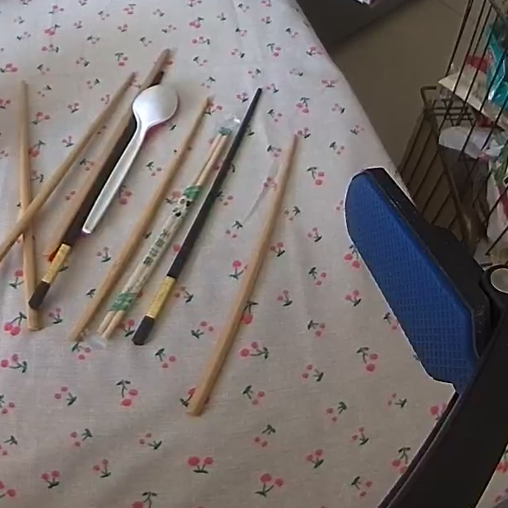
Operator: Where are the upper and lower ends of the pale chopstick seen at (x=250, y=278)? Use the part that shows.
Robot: (x=297, y=135) and (x=193, y=415)
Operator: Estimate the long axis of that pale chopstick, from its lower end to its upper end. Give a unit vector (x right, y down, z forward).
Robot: [0.28, -0.83, 0.48]
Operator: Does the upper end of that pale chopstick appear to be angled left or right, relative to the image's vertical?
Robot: right
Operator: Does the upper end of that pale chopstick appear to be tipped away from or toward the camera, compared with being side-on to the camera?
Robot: away
